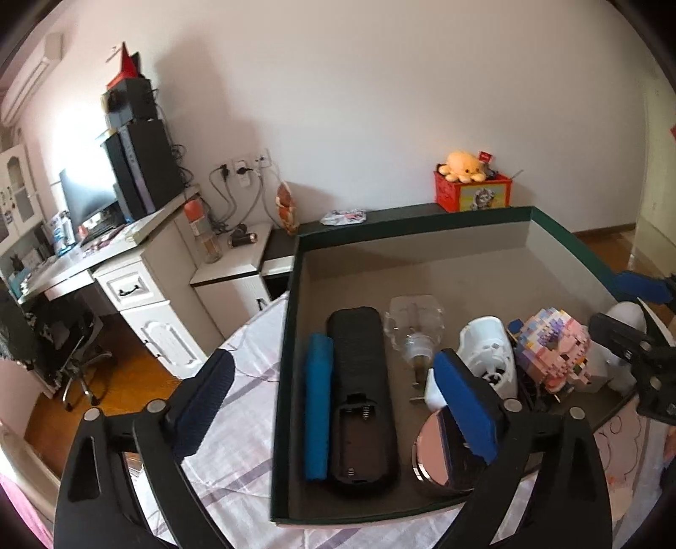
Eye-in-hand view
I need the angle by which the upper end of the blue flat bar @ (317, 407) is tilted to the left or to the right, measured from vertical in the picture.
To the right by 2°
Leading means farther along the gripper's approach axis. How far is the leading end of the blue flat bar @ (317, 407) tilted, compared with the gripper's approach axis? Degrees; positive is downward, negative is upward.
-22
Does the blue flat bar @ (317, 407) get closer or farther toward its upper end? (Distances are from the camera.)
Farther
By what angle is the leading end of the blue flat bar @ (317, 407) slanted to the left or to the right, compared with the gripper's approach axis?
0°
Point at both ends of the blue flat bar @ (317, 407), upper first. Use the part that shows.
(319, 333) and (315, 480)
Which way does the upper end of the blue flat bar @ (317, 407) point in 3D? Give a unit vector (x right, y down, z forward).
[-0.02, -0.60, 0.80]
